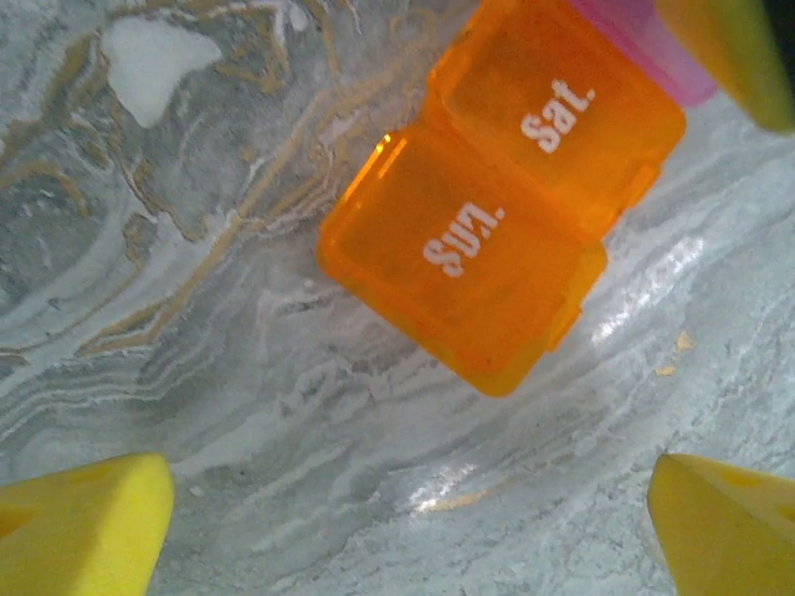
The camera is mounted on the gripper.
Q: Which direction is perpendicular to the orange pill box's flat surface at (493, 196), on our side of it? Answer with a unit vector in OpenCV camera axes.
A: [-0.01, 0.18, -0.98]
